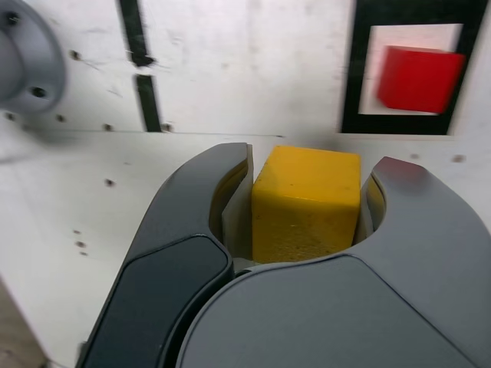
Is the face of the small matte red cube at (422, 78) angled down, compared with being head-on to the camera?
yep
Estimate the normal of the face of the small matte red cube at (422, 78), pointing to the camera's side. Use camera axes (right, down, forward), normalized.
[-0.24, 0.52, -0.82]
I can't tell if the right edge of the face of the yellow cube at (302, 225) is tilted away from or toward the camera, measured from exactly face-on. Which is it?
toward the camera
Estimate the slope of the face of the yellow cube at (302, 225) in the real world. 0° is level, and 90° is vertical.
8°
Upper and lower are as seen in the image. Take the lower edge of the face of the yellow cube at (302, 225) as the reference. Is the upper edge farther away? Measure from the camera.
nope
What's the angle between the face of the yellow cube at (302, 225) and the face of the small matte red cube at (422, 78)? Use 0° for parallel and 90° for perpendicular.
5°
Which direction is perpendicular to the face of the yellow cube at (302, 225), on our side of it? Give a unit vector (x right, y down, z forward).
[-0.29, 0.44, -0.85]
